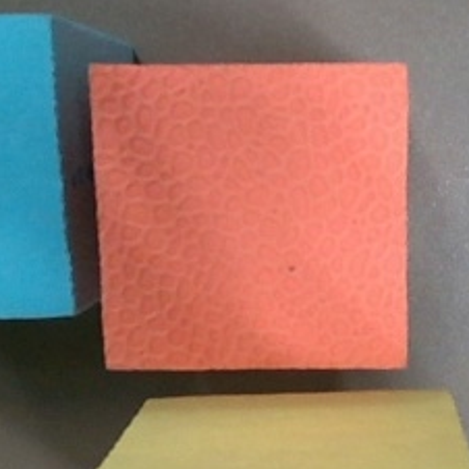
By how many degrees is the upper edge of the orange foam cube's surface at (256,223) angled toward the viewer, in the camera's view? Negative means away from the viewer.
6
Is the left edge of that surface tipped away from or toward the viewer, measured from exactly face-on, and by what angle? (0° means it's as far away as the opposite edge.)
6 degrees away
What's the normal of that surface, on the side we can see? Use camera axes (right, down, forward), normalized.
[-0.14, 0.12, -0.98]
